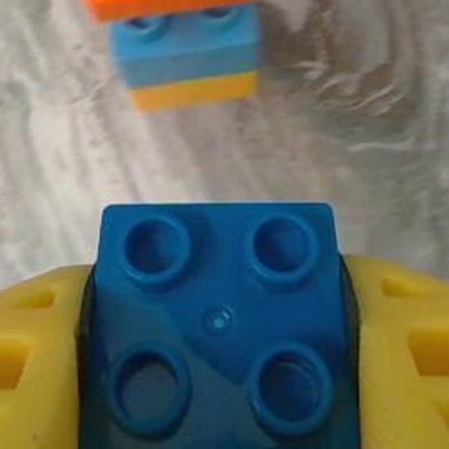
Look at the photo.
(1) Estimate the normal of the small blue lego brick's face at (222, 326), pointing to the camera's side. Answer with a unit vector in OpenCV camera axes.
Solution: [-0.02, -0.37, -0.93]
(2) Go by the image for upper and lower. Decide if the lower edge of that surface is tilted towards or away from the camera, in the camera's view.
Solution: Towards
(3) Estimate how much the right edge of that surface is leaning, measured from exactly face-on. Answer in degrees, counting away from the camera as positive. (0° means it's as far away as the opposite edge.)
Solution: -1
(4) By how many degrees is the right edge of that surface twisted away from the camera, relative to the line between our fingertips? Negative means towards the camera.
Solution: -2
